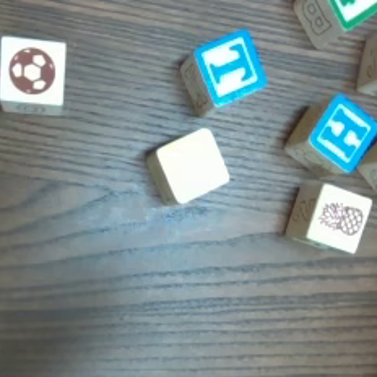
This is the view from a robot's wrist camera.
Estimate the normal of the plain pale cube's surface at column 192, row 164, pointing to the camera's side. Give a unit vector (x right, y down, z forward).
(0.24, -0.04, -0.97)
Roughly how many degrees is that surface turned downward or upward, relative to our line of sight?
5° up
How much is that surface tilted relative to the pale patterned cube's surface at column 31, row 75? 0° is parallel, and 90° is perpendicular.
1°
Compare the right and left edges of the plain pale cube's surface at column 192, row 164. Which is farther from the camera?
right
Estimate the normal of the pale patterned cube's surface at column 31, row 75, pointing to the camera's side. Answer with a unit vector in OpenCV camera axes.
(0.23, -0.06, -0.97)
